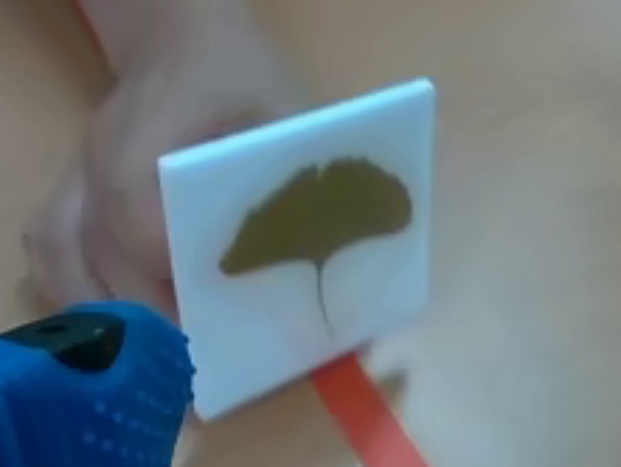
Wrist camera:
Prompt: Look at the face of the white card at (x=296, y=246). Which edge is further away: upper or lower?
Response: Lower.

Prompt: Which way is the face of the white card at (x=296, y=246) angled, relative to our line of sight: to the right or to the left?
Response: Right.

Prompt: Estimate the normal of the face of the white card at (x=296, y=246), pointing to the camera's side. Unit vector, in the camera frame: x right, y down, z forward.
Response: (0.51, 0.58, -0.64)

